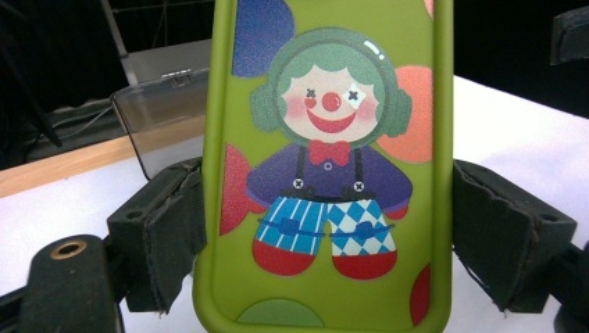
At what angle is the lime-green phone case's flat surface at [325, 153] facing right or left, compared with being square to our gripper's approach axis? Left by 3 degrees.
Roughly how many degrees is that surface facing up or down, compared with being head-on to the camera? Up by 7 degrees.
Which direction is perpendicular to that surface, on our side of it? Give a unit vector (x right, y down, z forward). [-0.05, -0.07, -1.00]
